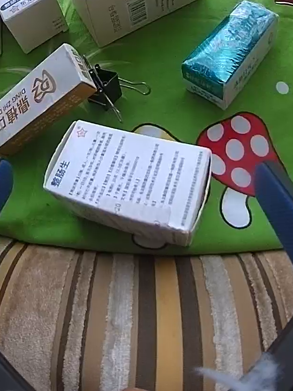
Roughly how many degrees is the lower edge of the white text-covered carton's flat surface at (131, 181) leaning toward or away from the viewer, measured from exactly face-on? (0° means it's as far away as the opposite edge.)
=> toward the viewer by 20°
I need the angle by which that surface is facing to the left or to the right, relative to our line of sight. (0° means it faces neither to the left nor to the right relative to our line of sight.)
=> to the left by 8°
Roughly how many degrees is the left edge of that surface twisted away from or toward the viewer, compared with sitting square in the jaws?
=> away from the viewer by 7°
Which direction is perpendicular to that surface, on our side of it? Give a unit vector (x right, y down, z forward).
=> (-0.08, -0.29, -0.95)
